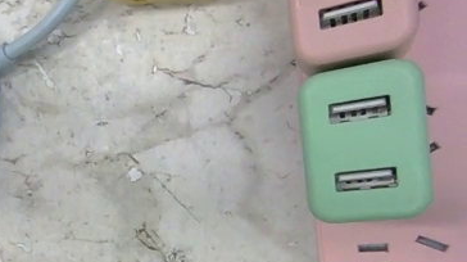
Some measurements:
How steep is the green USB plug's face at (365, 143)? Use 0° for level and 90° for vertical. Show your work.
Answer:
Normal (right, down, forward): [-0.14, -0.01, -0.99]
Up: [-0.14, 0.01, -0.99]
Result: 1 degree
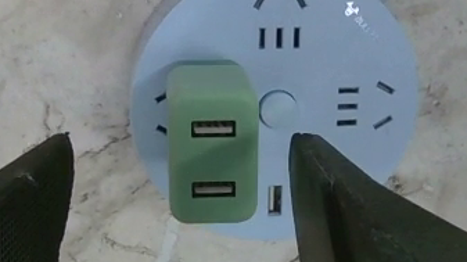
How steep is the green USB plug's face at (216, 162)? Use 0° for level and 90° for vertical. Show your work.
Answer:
Normal (right, down, forward): [0.04, 0.29, -0.96]
Up: [0.14, 0.35, -0.93]
Result: 7 degrees
